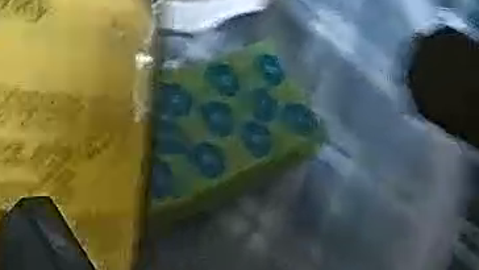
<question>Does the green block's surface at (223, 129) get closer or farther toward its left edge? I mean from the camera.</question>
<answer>closer</answer>
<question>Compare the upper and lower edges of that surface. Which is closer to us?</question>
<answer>lower</answer>
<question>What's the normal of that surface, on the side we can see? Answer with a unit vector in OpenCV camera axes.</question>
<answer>[0.45, -0.49, -0.74]</answer>
